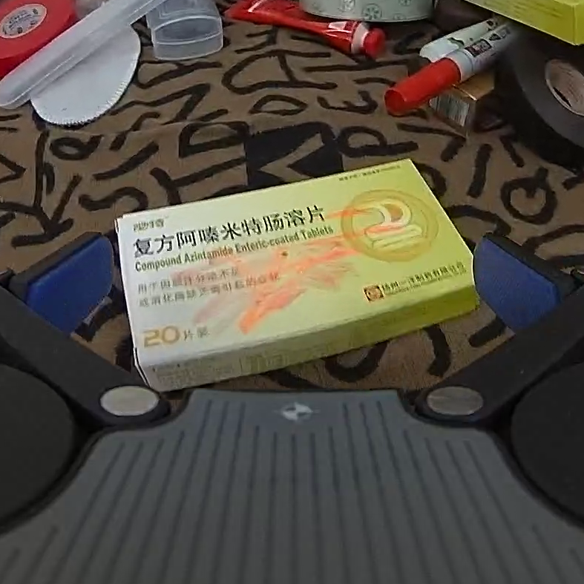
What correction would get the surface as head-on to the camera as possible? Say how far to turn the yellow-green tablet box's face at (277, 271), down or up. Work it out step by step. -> Normal (right, down, forward): x=-0.01, y=-0.53, z=-0.85
Result: turn it 34 deg down
